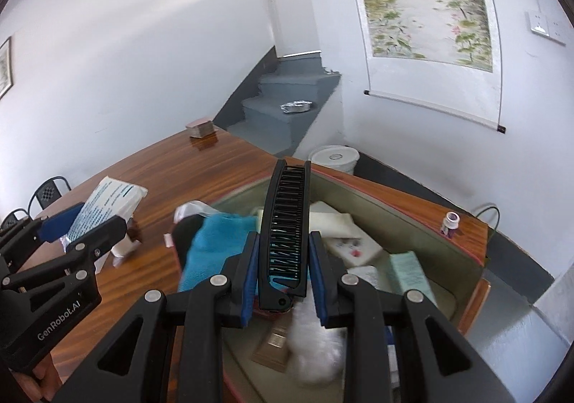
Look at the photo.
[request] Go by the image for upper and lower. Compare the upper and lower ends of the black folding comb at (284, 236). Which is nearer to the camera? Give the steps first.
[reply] Ends: upper (290, 159); lower (278, 312)
Axis, lower to upper (right, down, forward): [0.06, -0.82, 0.57]
Result: Lower
